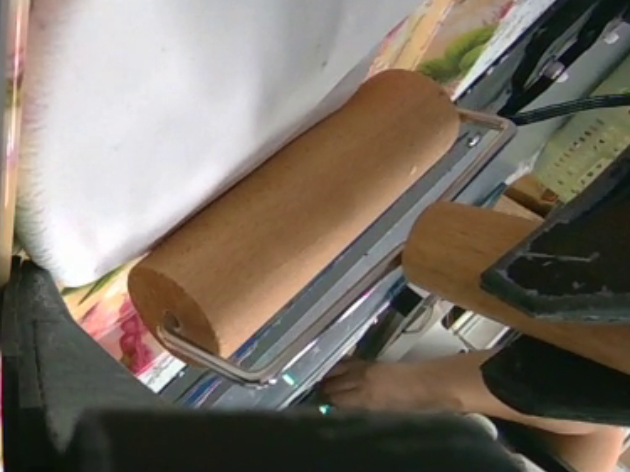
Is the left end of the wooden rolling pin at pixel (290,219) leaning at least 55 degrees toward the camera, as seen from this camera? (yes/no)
No.
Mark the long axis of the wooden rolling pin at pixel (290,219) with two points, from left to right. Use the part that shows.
(156,335) and (440,89)
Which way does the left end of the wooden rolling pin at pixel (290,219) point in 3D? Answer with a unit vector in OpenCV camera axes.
x=-0.57, y=0.55, z=-0.62
